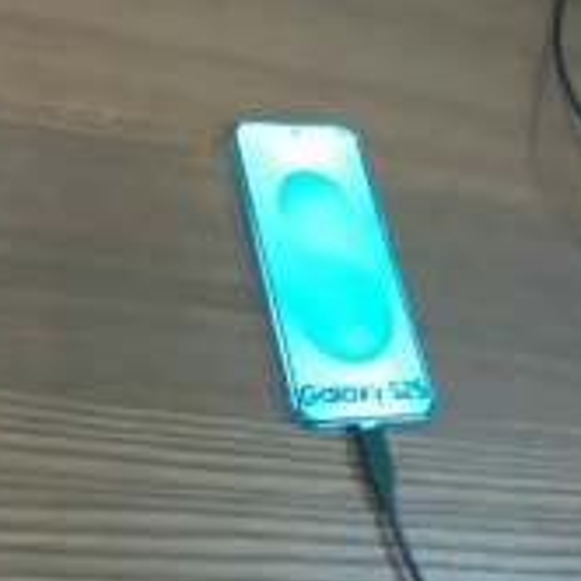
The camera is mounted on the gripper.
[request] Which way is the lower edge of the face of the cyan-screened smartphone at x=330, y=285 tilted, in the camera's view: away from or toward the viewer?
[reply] toward
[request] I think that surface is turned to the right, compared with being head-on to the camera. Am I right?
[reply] yes
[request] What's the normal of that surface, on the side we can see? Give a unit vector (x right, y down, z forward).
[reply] [0.48, -0.38, -0.80]
